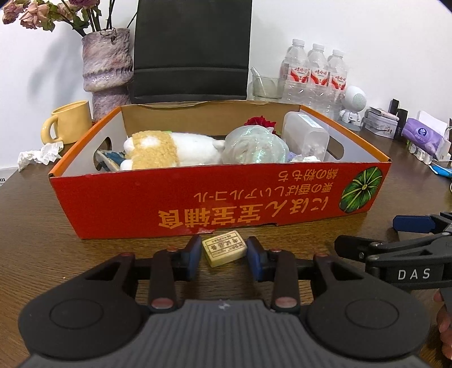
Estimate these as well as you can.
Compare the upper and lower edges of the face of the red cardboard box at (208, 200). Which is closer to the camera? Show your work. Normal (right, down, forward): x=0.17, y=0.59, z=-0.79
Result: Upper
